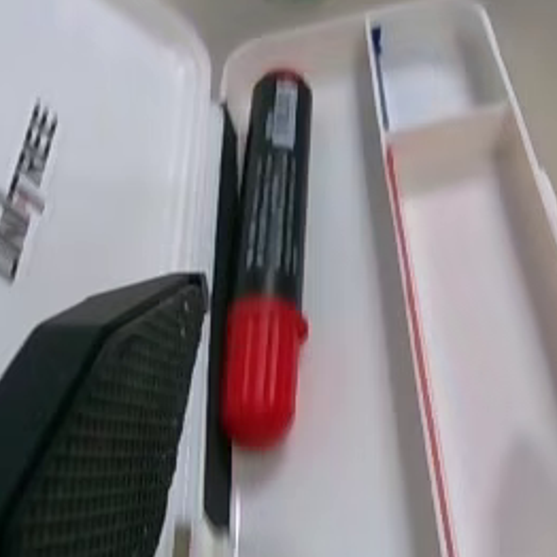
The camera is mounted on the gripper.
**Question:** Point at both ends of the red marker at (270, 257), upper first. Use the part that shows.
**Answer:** (285, 70) and (255, 447)

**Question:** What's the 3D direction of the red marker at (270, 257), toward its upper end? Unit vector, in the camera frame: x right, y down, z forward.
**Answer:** x=0.05, y=-0.79, z=0.61

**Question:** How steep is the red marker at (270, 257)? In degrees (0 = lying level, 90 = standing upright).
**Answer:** 1°.

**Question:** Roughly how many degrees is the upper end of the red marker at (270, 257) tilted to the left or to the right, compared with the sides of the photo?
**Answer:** 4° to the right.

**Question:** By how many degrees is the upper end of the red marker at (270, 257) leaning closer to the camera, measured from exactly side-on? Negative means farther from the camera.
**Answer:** -41

